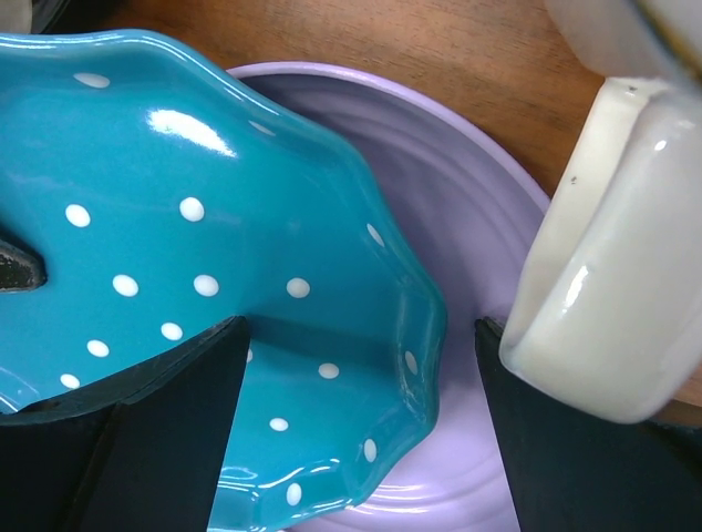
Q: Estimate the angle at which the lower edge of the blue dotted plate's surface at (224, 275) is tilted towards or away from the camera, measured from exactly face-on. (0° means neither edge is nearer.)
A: away by 31 degrees
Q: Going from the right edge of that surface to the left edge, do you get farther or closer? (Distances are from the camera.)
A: farther
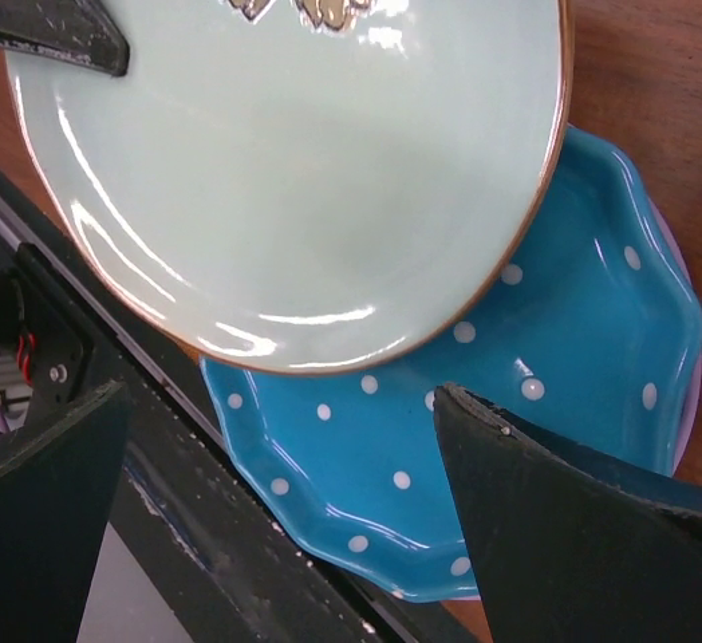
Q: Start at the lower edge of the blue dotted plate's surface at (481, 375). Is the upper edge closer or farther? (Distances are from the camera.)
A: closer
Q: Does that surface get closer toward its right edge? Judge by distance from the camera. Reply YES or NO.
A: YES
